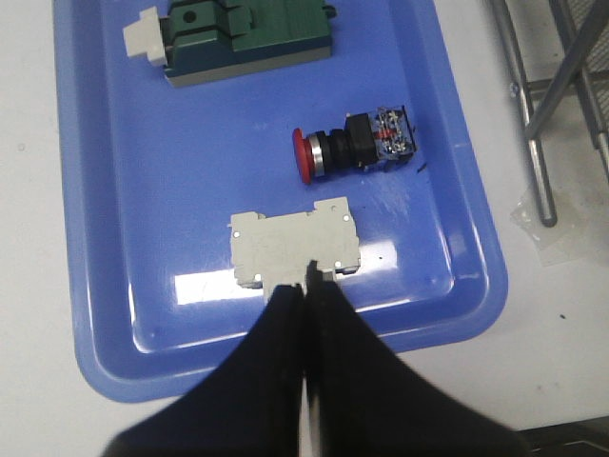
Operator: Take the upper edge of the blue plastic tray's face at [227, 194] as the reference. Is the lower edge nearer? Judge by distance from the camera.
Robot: Yep
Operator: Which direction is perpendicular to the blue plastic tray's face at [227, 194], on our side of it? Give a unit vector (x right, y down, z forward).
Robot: [-0.06, -0.17, -0.98]
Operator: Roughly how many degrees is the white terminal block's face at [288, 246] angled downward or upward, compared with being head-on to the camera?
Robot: 7 degrees upward
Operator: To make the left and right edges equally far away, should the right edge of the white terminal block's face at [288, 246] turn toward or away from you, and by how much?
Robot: Turn it 5 degrees away from me
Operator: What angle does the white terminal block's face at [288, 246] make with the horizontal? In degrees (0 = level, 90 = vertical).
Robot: 1 degree
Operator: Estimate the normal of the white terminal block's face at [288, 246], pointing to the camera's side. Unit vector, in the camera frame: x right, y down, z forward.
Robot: [-0.06, -0.16, -0.98]
